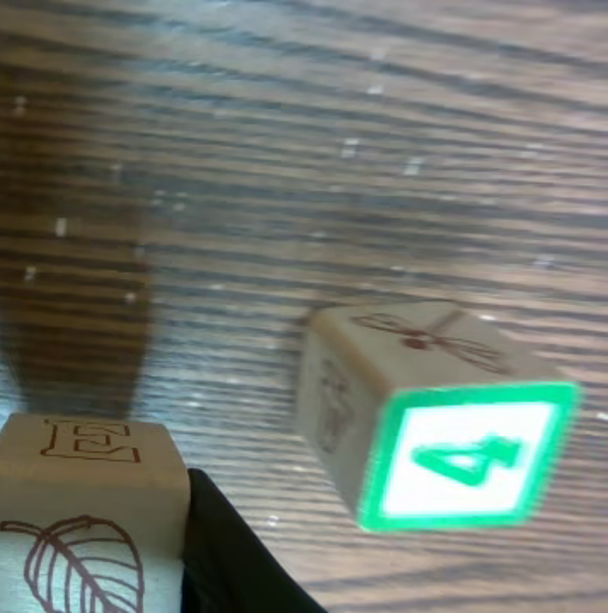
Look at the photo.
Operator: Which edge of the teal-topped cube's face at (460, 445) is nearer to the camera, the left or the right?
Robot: left
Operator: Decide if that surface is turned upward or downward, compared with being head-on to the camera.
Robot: down
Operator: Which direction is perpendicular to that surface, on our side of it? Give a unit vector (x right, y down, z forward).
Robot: [0.36, 0.39, -0.85]
